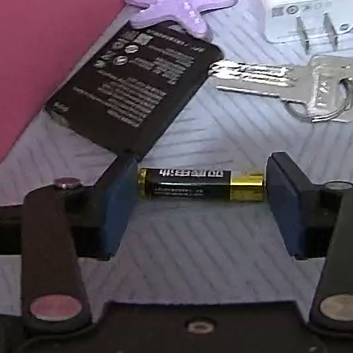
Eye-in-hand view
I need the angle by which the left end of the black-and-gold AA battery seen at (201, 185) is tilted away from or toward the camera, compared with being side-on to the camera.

away by 7 degrees

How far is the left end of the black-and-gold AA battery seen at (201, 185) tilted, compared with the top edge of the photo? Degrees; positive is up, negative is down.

3

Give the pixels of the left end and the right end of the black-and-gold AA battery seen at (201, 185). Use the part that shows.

(138, 181) and (265, 188)

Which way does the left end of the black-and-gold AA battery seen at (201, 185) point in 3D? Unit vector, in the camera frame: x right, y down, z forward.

[-0.98, -0.06, 0.16]

